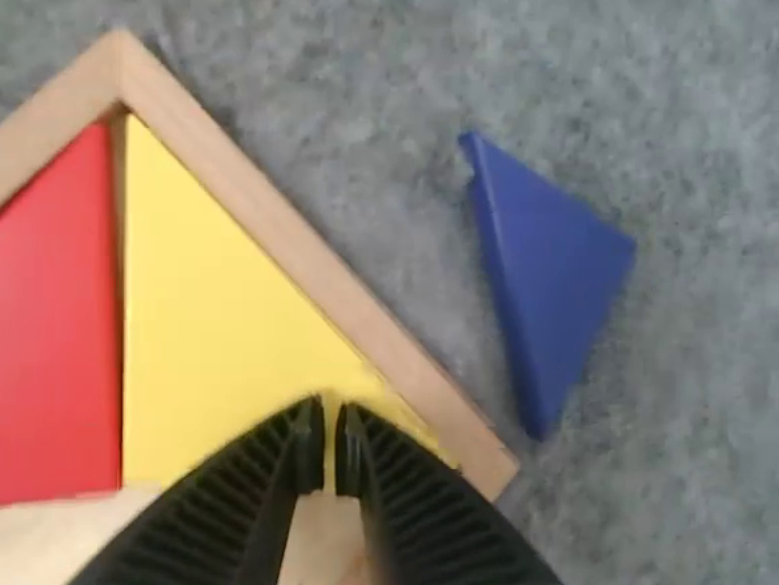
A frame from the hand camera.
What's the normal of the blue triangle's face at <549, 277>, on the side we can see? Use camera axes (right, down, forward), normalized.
[0.26, 0.05, -0.96]
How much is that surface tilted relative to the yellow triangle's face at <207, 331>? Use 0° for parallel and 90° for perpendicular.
1 degree
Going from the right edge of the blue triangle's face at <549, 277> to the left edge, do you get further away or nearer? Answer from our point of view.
nearer
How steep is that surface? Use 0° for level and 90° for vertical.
2 degrees
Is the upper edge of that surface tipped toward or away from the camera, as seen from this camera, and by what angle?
toward the camera by 2 degrees
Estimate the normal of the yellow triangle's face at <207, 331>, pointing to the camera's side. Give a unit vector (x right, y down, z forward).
[0.24, 0.04, -0.97]
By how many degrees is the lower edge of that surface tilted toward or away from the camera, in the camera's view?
away from the camera by 6 degrees
